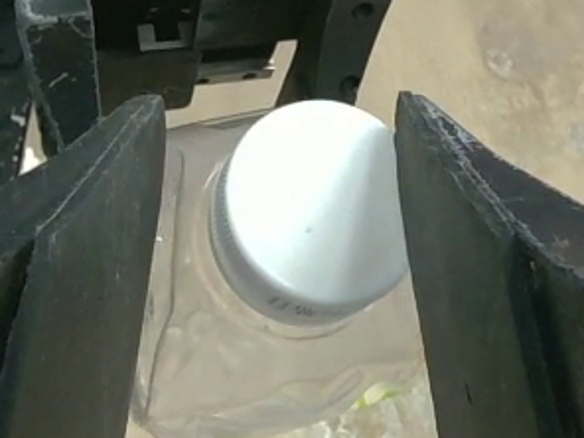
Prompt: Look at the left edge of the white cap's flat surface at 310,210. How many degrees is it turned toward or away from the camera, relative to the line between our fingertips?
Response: 10° toward.

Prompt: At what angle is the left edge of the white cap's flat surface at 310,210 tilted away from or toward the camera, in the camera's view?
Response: 11° toward.

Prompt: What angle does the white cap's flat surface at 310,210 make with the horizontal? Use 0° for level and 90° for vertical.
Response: 6°.

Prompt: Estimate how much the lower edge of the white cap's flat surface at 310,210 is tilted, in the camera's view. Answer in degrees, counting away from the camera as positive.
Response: -13

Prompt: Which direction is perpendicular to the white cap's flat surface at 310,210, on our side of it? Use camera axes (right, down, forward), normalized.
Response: x=0.17, y=-0.22, z=-0.96

